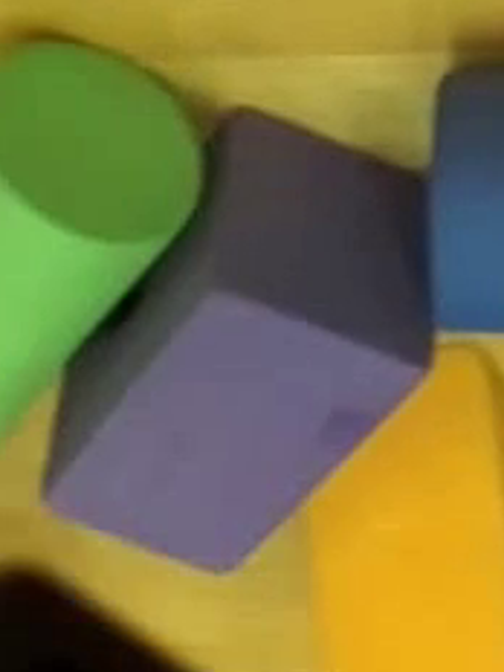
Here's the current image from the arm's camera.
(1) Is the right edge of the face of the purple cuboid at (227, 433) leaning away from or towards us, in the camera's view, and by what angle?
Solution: 6° towards us
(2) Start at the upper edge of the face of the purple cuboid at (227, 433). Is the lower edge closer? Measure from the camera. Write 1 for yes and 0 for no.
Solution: 0
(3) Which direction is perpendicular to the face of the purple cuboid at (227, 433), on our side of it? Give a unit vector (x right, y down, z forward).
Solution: (-0.05, 0.77, -0.64)
